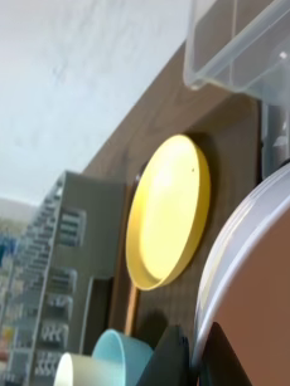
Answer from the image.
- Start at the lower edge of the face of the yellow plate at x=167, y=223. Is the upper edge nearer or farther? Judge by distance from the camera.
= Farther
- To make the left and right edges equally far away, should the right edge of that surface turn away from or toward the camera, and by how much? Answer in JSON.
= {"turn": "away", "degrees": 63}
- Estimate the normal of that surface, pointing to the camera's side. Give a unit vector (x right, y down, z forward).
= x=-0.89, y=-0.25, z=-0.38
